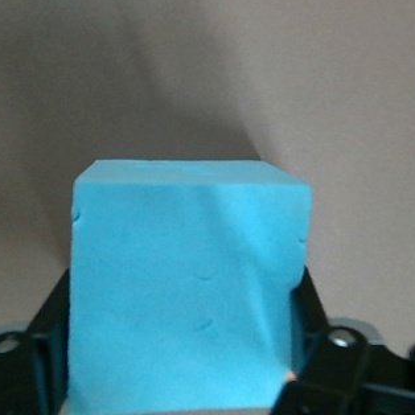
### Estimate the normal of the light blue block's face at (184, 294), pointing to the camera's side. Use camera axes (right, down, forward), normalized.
(0.14, 0.17, -0.98)

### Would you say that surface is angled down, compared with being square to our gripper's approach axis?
no

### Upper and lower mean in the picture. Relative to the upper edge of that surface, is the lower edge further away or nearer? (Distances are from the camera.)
further away

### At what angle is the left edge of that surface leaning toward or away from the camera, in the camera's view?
6 degrees toward

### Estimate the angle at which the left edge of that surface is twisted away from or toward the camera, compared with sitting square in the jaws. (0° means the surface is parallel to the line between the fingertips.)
9 degrees toward

